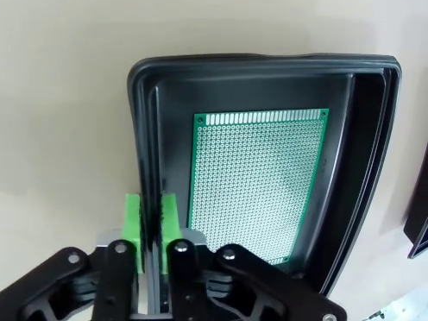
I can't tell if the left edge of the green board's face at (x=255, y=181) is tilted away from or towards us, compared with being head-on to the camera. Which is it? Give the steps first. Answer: Normal (right, down, forward): x=0.27, y=0.47, z=-0.84
Result: Towards us.
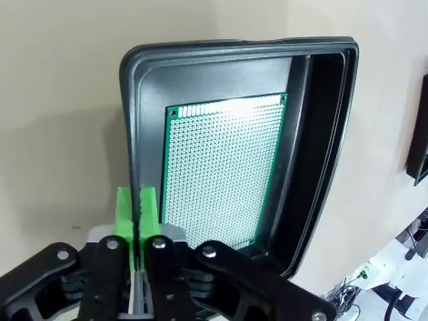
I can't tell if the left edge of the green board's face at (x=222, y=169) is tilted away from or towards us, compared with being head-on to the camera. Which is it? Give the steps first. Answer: Normal (right, down, forward): x=0.49, y=0.50, z=-0.72
Result: Towards us.
